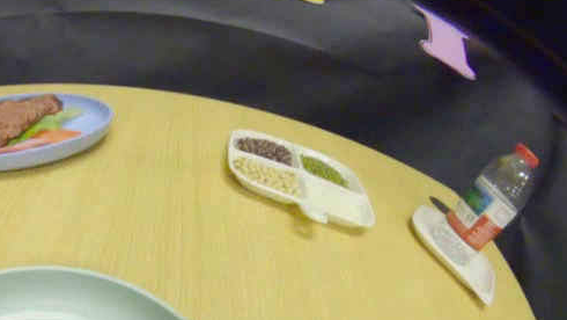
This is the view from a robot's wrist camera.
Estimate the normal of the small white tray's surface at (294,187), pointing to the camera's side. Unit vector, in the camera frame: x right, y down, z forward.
x=0.36, y=-0.84, z=-0.40
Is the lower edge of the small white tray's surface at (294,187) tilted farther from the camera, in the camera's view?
Nope.
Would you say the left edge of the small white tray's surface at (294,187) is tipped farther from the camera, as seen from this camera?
Nope.
